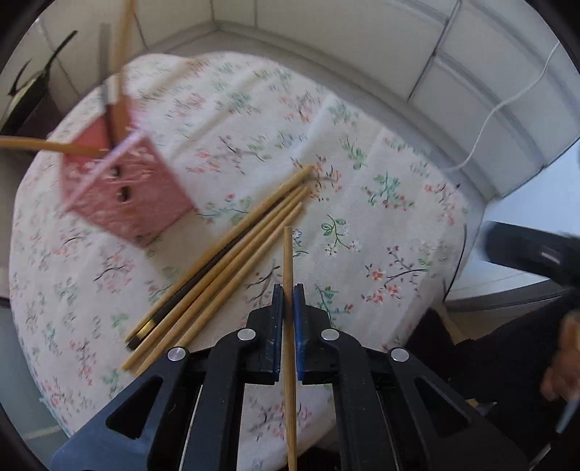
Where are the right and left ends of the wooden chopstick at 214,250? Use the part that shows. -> 312,166 and 124,341
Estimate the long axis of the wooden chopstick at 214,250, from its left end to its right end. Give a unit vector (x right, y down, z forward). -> [0.70, -0.66, 0.27]
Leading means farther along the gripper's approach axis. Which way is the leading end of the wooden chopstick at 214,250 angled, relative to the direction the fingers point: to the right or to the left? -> Right.
